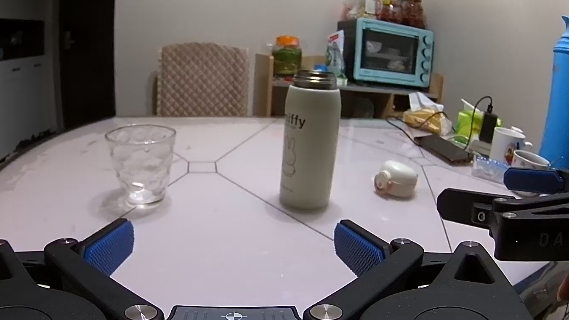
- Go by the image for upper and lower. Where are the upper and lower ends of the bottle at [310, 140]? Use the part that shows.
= [313, 70] and [306, 209]
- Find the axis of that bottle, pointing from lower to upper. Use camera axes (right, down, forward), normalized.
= x=0.03, y=-0.95, z=-0.32
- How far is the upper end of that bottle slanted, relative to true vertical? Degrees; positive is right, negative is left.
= -3
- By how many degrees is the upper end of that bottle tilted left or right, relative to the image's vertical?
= Right by 3 deg.
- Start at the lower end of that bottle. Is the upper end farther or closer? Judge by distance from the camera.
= Closer.
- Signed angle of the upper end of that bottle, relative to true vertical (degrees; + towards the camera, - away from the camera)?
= -2
